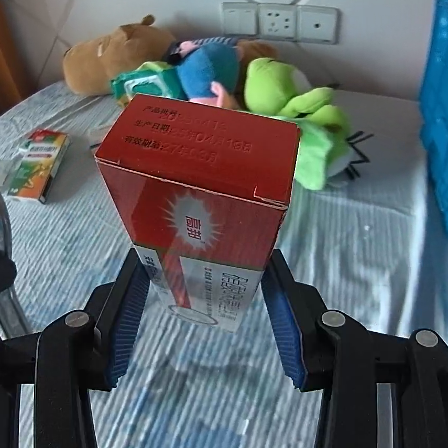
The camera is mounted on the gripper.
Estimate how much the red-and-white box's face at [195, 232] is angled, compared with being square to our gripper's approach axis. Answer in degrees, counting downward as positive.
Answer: 35
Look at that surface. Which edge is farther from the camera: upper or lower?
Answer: Lower
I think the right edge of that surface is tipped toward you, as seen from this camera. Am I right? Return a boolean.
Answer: True
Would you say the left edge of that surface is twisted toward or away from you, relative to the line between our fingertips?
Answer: Away
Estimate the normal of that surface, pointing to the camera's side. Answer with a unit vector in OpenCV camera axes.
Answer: [-0.24, 0.83, -0.51]
